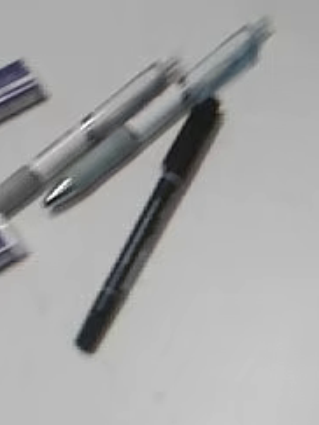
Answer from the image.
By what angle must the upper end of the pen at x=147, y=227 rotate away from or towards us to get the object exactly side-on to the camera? turn it 27 degrees towards us
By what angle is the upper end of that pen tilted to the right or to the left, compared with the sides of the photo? 27 degrees to the right
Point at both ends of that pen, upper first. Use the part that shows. x=213, y=99 and x=84, y=351
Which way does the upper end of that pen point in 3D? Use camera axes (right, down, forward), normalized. [0.41, -0.79, 0.45]
